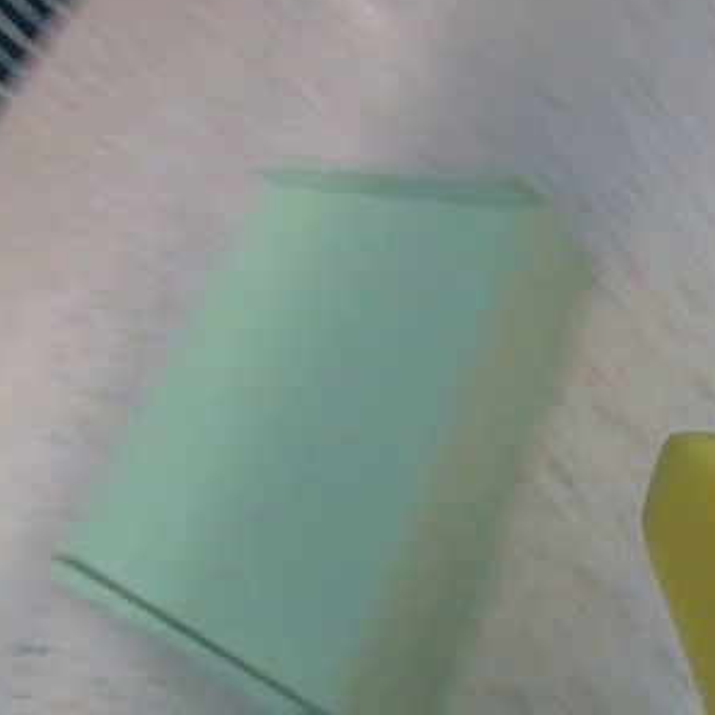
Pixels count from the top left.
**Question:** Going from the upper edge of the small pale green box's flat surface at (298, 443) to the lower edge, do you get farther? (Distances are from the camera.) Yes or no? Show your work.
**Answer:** Normal (right, down, forward): (-0.45, -0.45, -0.77)
Result: no

